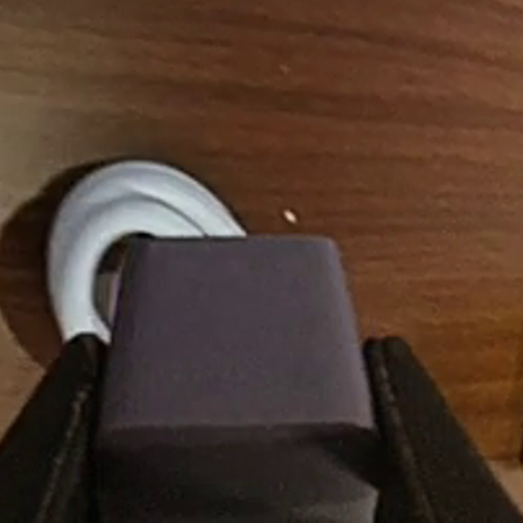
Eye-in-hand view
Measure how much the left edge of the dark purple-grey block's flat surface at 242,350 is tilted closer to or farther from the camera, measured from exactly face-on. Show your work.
Normal (right, down, forward): x=0.01, y=-0.83, z=-0.56
Result: 0 deg

